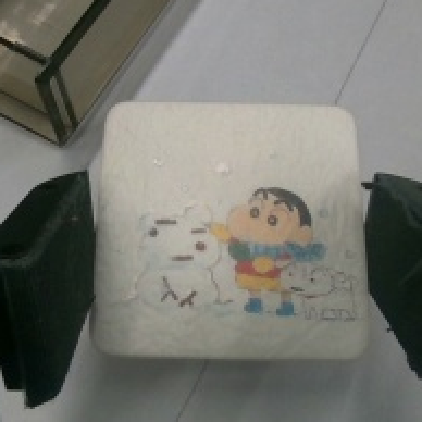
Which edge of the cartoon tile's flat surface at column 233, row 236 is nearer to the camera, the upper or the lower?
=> the lower edge
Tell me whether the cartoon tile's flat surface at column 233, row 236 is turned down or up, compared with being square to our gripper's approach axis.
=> up
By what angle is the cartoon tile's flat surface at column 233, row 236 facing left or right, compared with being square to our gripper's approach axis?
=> left by 2 degrees
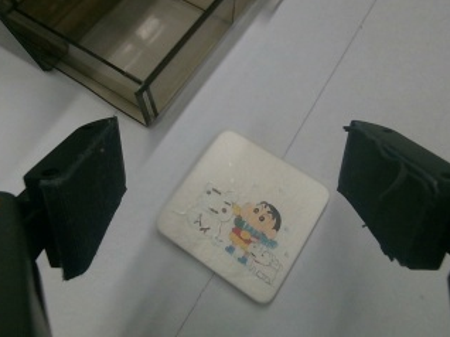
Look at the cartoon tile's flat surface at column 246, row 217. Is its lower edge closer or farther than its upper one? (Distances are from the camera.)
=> closer
